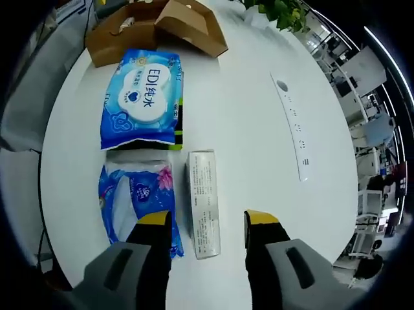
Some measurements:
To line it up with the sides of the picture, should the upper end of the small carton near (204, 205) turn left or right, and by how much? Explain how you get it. Ends: upper (200, 150); lower (209, 258)
Result: turn it 5 degrees right
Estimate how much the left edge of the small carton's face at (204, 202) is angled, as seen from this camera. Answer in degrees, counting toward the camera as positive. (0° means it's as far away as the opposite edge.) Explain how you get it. Normal (right, down, forward): x=0.24, y=-0.23, z=-0.94
Result: 13
